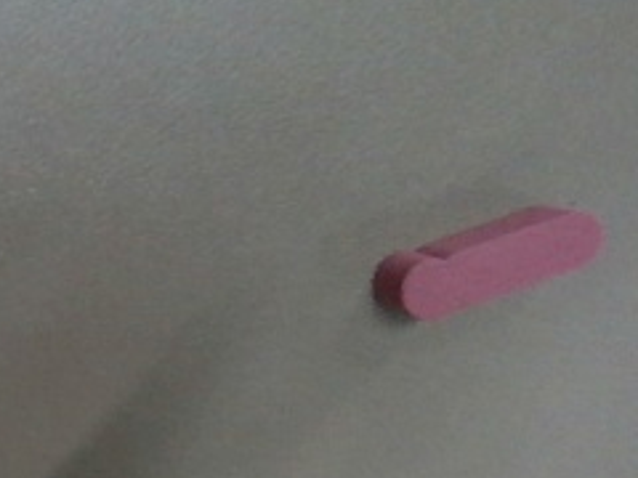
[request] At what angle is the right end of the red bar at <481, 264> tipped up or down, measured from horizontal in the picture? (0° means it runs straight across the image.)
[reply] 18° up
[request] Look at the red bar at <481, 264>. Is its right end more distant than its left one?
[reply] Yes
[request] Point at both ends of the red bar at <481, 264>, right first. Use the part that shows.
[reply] <601, 225> and <374, 300>
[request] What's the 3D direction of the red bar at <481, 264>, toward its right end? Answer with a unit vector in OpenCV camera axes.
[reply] x=0.88, y=-0.33, z=0.34
